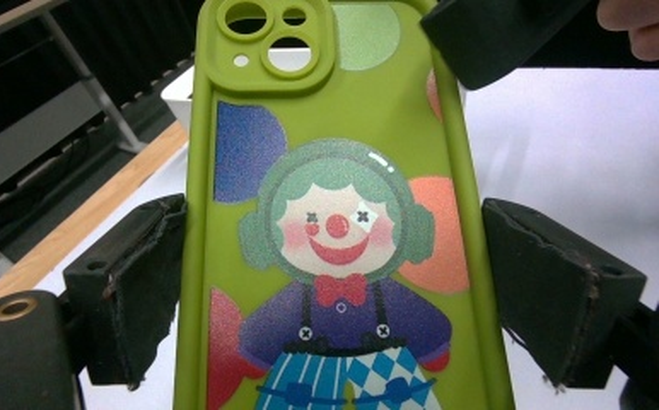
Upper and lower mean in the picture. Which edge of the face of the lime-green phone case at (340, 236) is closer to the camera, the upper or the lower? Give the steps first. Normal (right, down, forward): [0.08, -0.28, -0.96]
Result: lower
